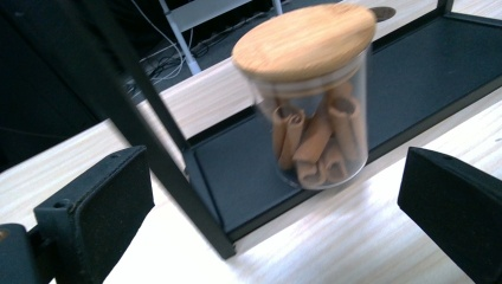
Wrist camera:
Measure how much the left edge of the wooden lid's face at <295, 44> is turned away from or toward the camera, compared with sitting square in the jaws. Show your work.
Normal (right, down, forward): [-0.26, -0.66, -0.70]
Line between the fingertips: [1.00, 0.00, 0.00]
Result: 15 degrees away
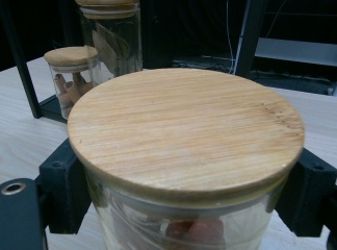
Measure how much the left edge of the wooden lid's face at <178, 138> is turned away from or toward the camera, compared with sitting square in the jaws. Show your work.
Normal (right, down, forward): [0.02, -0.81, -0.59]
Line between the fingertips: [1.00, 0.01, 0.06]
Result: 1 degree away
